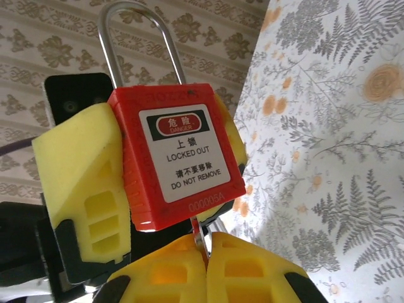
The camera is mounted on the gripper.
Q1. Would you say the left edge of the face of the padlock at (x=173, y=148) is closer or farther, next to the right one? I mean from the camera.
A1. Closer

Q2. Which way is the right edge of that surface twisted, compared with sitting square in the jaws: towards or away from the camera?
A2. Away

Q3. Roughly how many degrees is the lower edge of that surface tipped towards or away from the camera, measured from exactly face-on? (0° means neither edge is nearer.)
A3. Towards by 20°

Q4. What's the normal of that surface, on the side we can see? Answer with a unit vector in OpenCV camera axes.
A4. (0.49, -0.30, -0.82)

